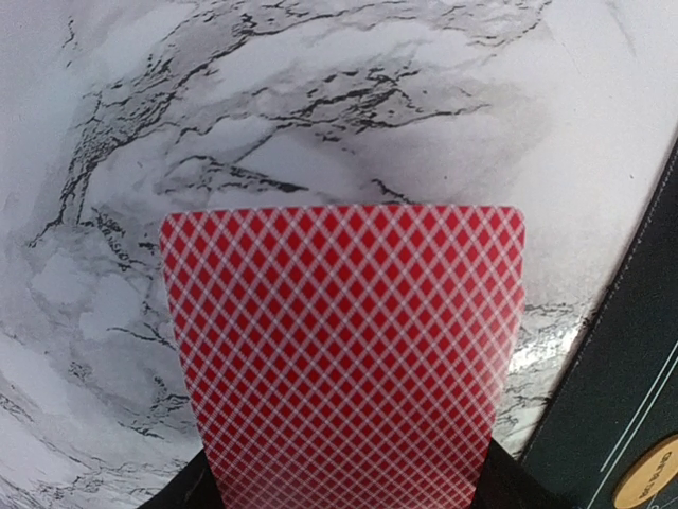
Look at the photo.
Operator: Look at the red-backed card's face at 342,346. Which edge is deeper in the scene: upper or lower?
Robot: the lower edge
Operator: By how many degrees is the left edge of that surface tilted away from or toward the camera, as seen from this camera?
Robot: toward the camera by 2 degrees
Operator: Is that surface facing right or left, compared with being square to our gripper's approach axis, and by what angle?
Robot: right by 3 degrees
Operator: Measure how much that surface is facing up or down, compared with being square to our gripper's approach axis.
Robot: up by 9 degrees
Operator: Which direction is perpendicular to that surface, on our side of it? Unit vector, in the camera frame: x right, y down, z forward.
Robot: (0.02, 0.25, -0.97)
